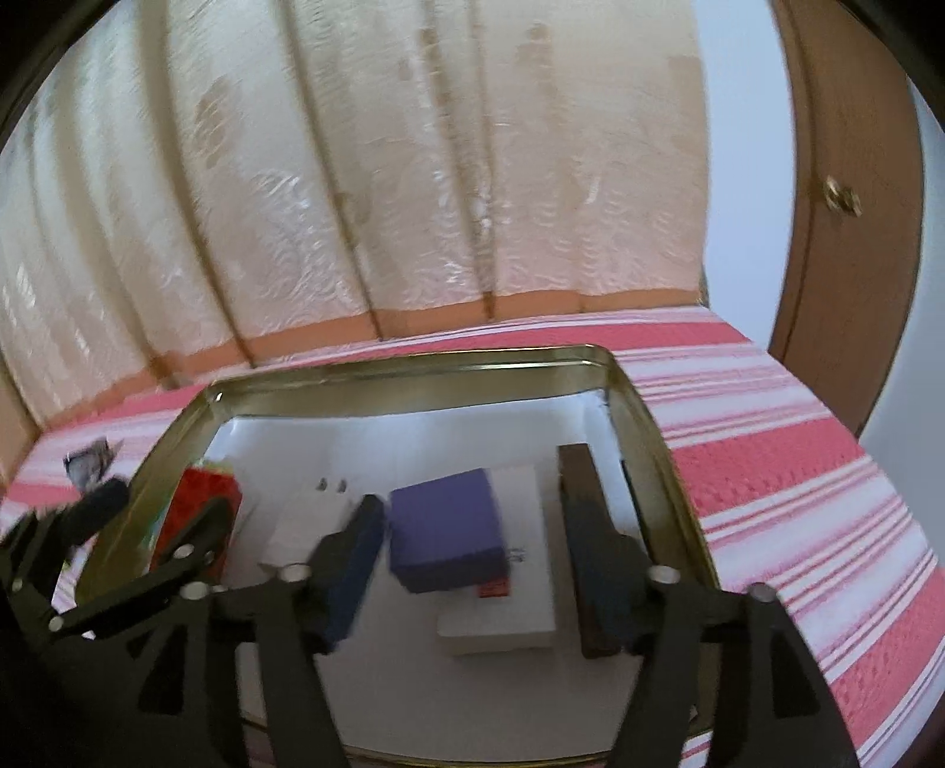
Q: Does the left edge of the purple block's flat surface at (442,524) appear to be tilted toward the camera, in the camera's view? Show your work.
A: Normal (right, down, forward): (-0.19, -0.81, -0.55)
Result: No.
